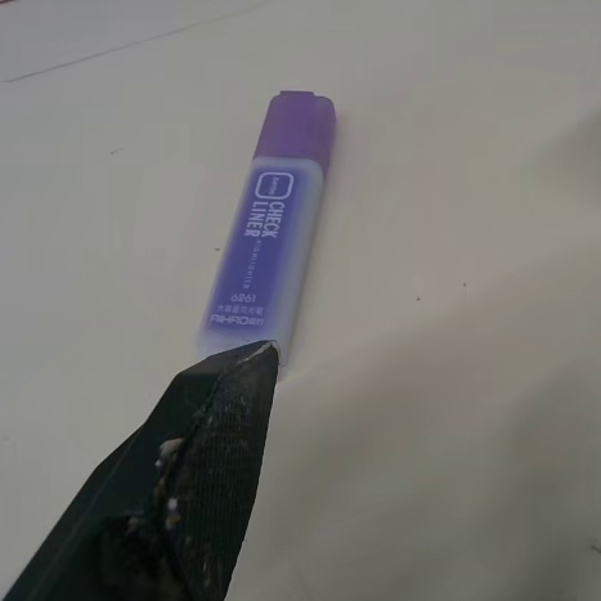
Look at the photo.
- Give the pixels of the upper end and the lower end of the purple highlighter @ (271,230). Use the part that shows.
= (310,92) and (234,363)
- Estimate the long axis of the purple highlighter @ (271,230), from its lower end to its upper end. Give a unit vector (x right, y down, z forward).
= [0.18, -0.85, 0.49]
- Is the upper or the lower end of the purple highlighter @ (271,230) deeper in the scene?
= the upper end
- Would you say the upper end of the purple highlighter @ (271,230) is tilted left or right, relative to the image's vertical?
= right
